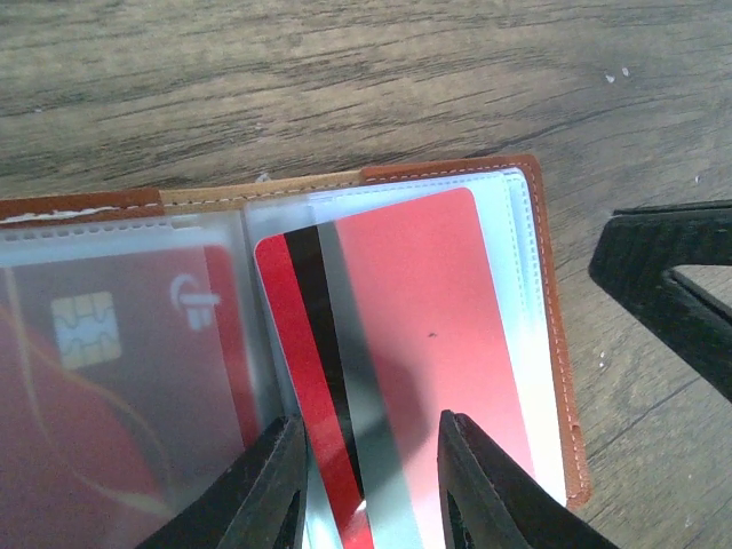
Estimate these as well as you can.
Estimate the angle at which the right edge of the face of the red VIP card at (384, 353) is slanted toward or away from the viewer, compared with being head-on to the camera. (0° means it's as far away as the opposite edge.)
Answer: Away by 27 degrees.
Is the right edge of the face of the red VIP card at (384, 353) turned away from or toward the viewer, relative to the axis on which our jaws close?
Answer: Away.
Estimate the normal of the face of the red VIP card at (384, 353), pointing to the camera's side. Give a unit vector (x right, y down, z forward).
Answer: (0.42, 0.02, -0.91)
